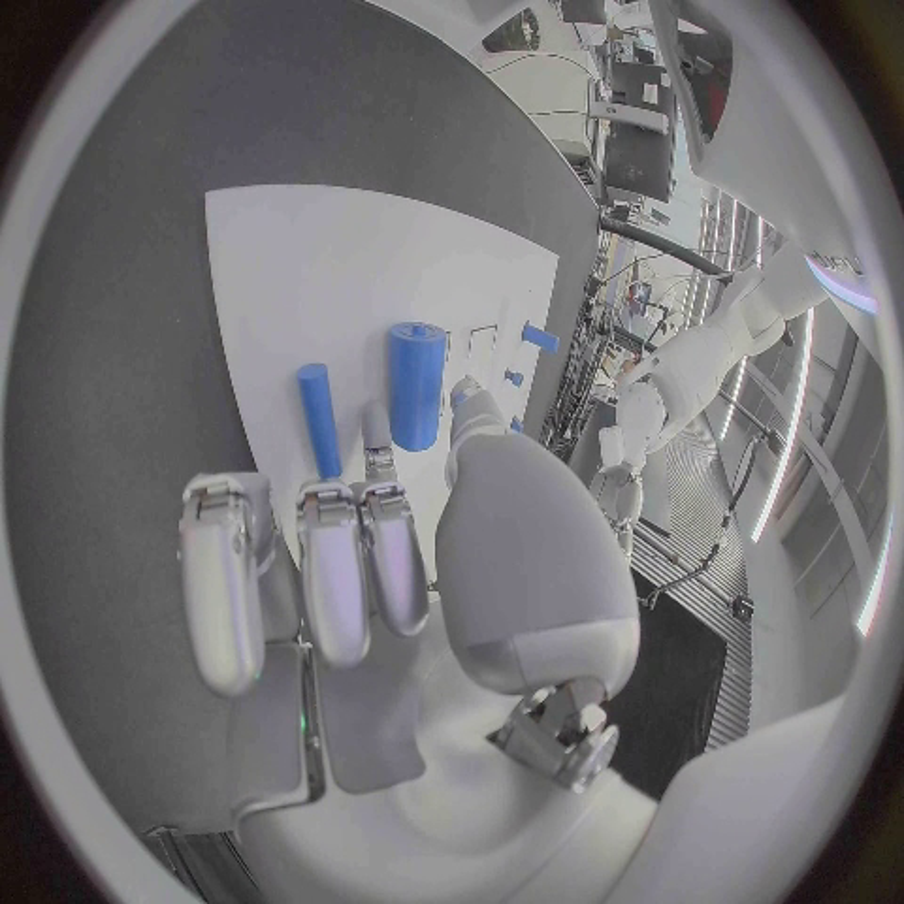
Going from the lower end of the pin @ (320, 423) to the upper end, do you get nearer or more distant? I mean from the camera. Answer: nearer
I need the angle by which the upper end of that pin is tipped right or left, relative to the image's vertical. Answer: 11° left
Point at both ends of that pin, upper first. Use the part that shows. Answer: (310, 364) and (332, 480)
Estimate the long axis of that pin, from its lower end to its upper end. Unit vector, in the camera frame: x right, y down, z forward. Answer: (0.09, -0.77, -0.63)
